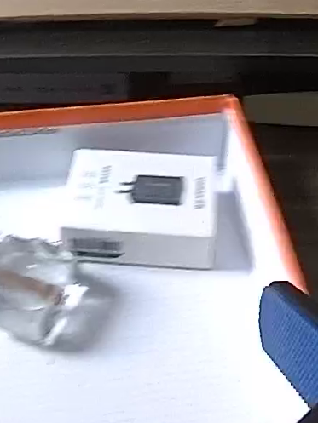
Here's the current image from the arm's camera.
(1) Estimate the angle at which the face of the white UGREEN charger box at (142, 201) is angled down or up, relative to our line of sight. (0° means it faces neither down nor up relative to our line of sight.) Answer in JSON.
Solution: {"direction": "up", "degrees": 43}
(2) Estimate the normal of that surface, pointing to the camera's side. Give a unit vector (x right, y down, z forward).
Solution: [0.02, -0.67, -0.75]
